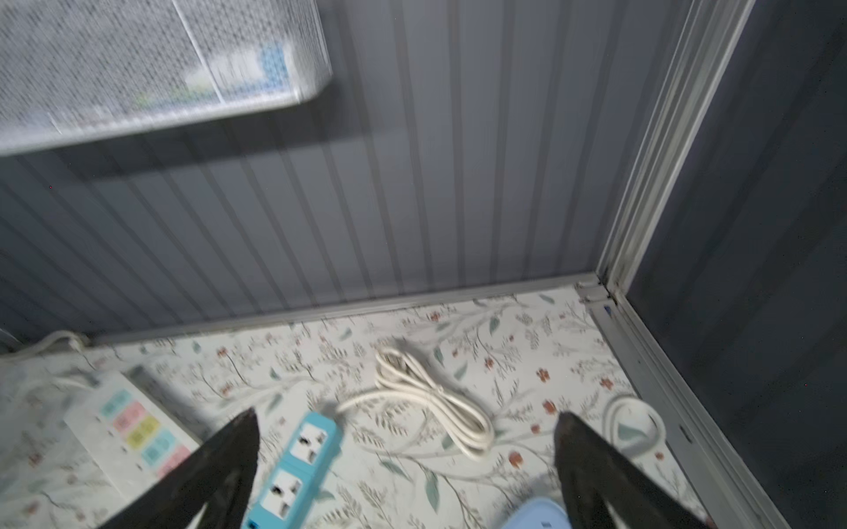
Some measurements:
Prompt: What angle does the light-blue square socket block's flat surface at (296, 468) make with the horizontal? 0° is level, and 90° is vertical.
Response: 0°

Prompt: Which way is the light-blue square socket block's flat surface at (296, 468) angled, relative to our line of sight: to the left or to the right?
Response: To the left

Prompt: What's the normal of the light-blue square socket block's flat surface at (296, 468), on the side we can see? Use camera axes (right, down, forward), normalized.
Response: x=-0.11, y=-0.73, z=-0.68

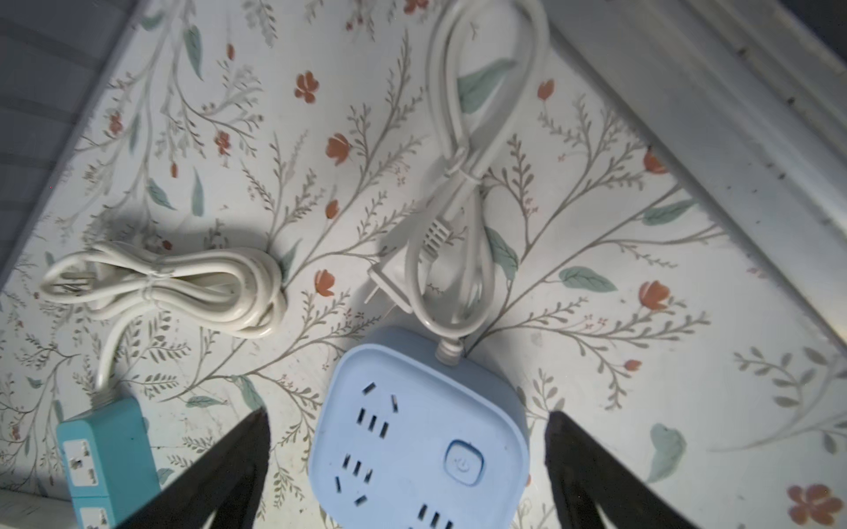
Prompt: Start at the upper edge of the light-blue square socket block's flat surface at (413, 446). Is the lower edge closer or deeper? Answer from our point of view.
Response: Deeper

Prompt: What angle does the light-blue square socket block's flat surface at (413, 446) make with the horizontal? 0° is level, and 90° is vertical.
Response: 1°

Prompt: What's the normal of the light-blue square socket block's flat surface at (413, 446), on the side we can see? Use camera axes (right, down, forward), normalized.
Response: x=-0.25, y=0.09, z=-0.96

